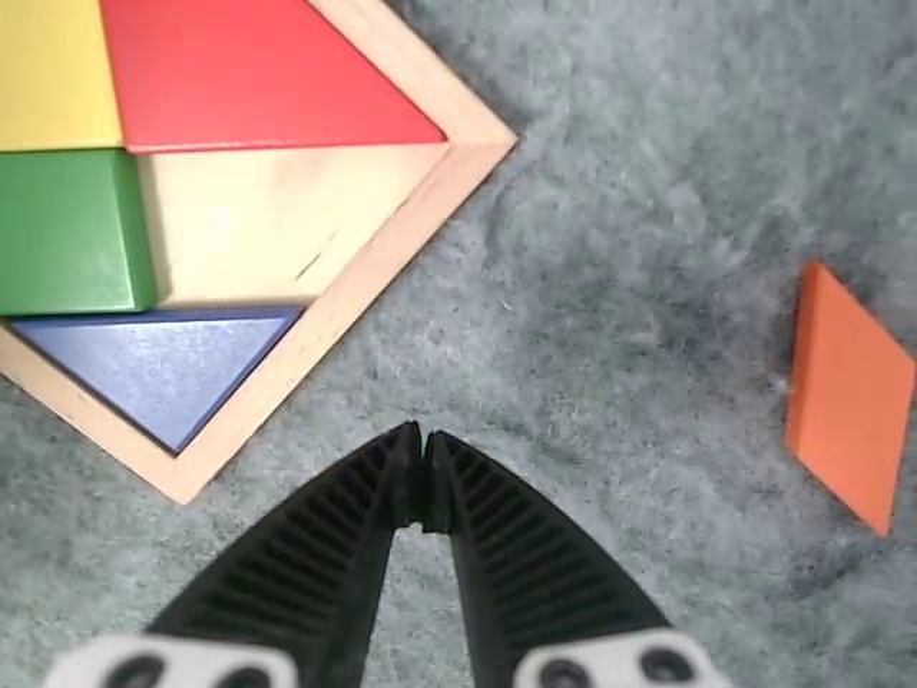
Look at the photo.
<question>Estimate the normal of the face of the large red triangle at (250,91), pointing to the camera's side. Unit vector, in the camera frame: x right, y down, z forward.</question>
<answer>[-0.02, 0.26, -0.97]</answer>
